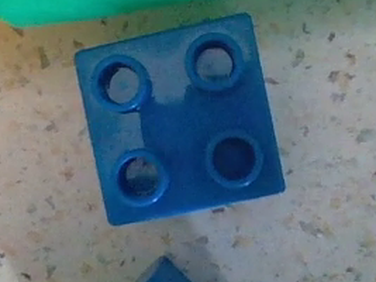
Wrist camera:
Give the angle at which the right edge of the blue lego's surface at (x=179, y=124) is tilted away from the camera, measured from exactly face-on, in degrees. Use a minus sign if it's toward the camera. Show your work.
Normal (right, down, forward): x=-0.05, y=0.00, z=-1.00
Result: -4
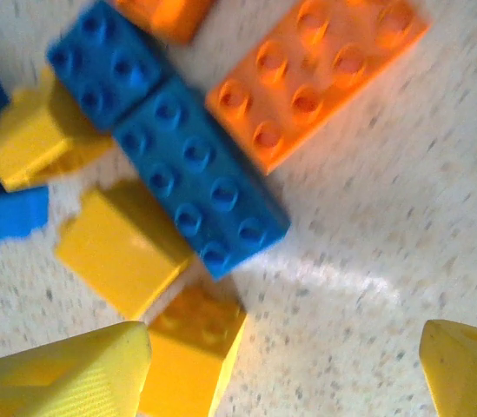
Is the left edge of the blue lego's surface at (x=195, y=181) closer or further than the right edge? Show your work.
Normal (right, down, forward): x=-0.24, y=0.22, z=-0.94
Result: further
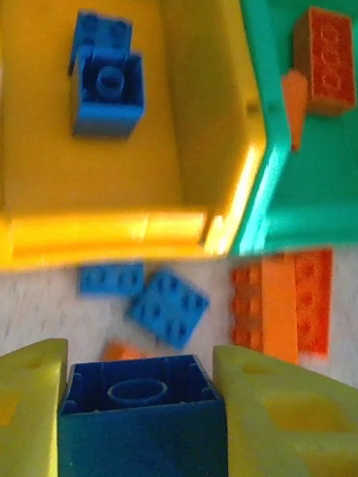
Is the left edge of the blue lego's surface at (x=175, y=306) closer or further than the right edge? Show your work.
Normal (right, down, forward): x=0.31, y=-0.14, z=-0.94
Result: closer
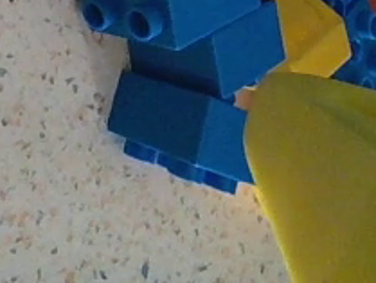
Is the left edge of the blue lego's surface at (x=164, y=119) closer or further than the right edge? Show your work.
Normal (right, down, forward): x=-0.54, y=-0.10, z=-0.84
Result: further
